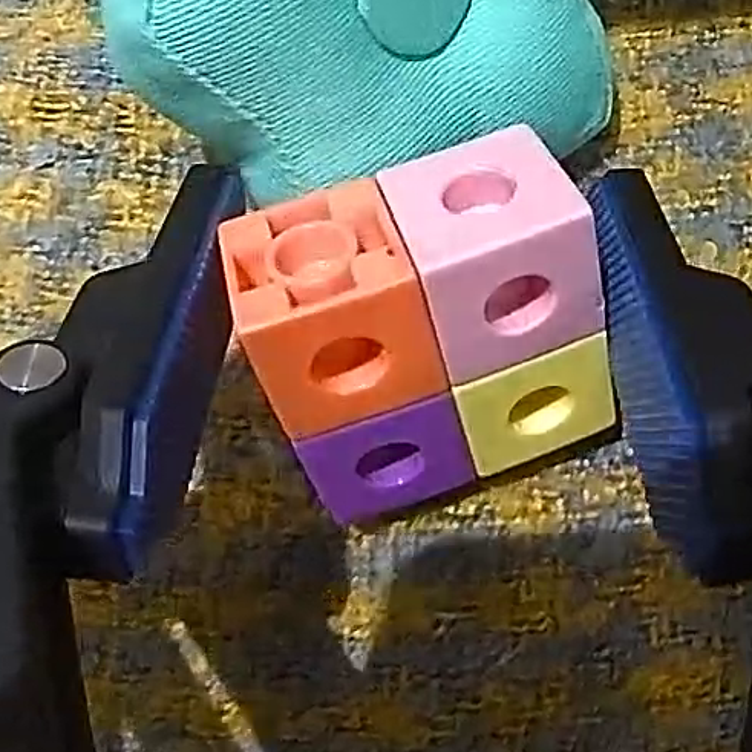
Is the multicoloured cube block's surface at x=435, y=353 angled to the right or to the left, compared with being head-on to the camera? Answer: right
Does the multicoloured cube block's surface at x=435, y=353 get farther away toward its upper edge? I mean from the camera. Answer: no
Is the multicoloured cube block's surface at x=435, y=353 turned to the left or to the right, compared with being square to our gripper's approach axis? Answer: right
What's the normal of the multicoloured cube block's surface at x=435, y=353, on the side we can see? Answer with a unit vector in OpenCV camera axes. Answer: x=0.27, y=0.62, z=-0.74
